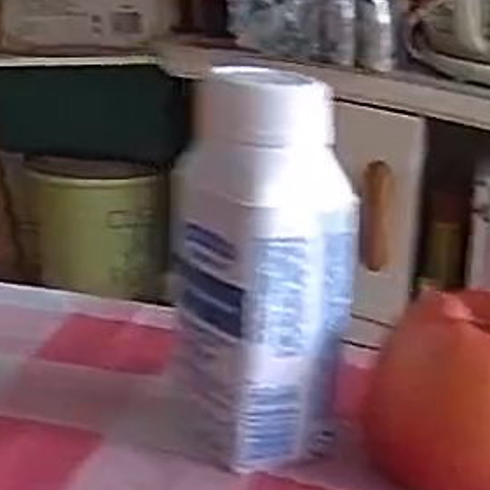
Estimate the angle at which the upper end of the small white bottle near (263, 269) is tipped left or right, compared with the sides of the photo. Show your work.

Ends: upper (262, 67); lower (252, 473)
Result: 1 deg right

